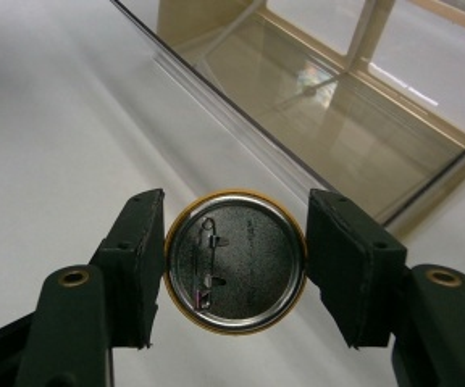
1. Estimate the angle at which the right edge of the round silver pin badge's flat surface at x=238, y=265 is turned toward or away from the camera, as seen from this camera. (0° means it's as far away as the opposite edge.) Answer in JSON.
{"direction": "away", "degrees": 5}
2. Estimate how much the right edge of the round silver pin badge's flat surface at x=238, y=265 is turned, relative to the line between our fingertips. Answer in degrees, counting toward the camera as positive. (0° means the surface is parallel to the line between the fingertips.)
0
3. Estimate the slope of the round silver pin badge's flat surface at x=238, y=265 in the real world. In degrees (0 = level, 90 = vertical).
33°
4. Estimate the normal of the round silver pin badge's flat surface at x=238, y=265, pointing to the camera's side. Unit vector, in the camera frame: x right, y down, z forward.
(0.08, -0.05, -1.00)
